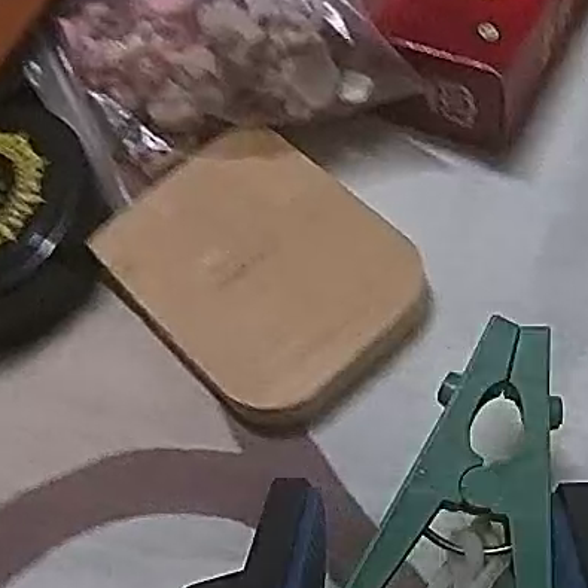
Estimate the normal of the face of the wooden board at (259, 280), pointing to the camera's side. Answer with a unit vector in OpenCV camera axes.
x=-0.18, y=-0.47, z=-0.86
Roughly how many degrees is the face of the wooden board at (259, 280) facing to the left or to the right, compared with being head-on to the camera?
14 deg left
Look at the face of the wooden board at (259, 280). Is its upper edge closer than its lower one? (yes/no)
No
